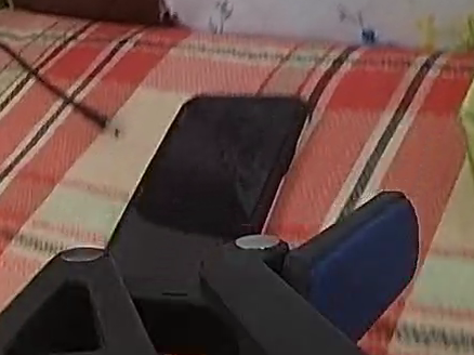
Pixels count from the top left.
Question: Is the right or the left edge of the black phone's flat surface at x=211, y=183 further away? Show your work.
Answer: Normal (right, down, forward): (-0.31, -0.70, -0.64)
Result: left

